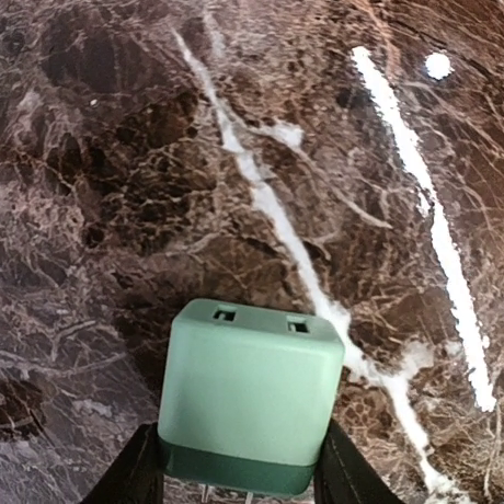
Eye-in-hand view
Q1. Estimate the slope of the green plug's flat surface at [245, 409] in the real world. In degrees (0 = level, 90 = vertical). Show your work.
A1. Normal (right, down, forward): [-0.06, 0.03, -1.00]
Up: [-0.11, 0.11, -0.99]
Result: 6 degrees

